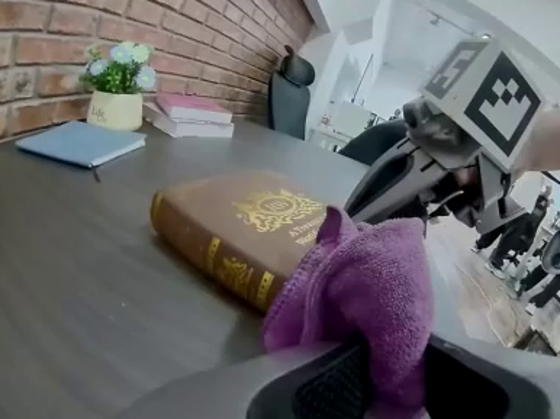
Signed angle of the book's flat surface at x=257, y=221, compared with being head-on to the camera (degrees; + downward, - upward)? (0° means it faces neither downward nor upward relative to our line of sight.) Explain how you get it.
Normal (right, down, forward): x=0.19, y=-0.87, z=-0.46
Result: -58
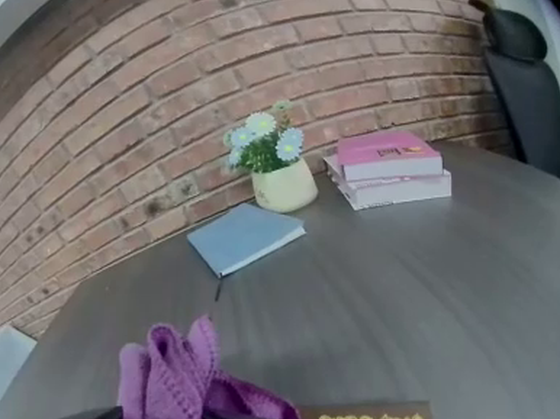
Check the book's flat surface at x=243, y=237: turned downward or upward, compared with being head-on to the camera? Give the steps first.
Normal (right, down, forward): x=-0.28, y=-0.88, z=-0.38
Result: up
